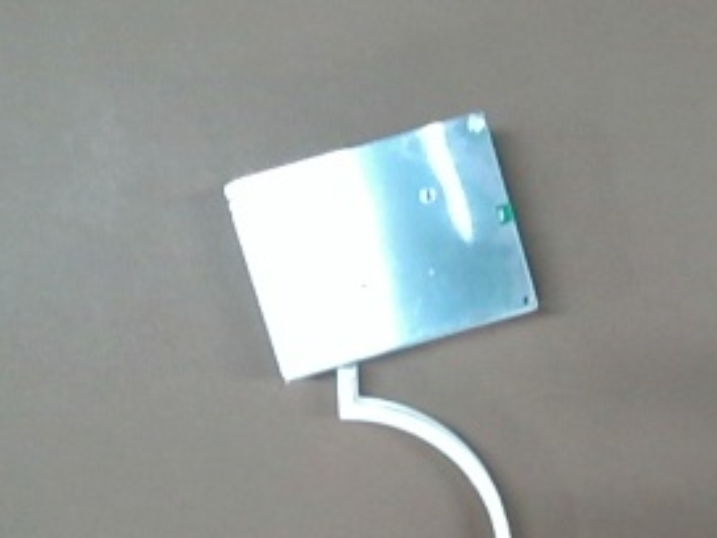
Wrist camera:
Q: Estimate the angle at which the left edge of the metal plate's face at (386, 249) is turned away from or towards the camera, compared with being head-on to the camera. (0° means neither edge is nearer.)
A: Away from the camera by 4°
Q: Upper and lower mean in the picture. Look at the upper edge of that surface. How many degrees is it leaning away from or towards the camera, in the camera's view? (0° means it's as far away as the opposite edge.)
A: Away from the camera by 2°
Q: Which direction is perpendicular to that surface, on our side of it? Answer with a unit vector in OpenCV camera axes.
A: (-0.10, -0.01, -1.00)
